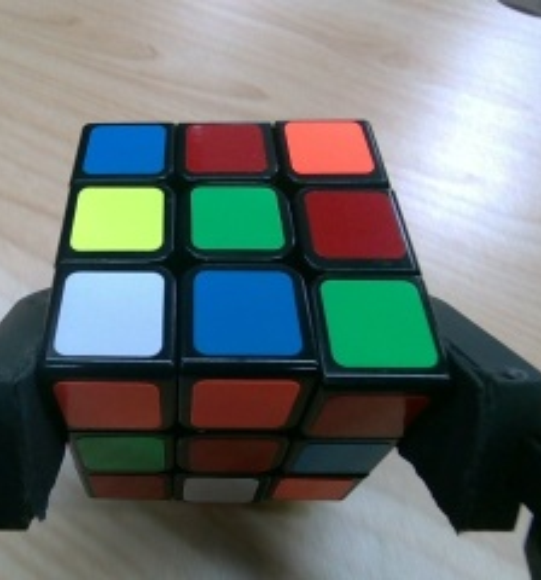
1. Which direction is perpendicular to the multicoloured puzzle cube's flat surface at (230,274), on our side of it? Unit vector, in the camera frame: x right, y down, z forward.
[0.15, -0.56, -0.82]
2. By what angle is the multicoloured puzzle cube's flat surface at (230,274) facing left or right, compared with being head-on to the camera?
right by 6°
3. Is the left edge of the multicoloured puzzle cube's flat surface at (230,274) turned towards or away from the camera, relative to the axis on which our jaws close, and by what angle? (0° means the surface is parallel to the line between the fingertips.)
0°
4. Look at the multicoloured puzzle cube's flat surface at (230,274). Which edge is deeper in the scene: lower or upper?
upper
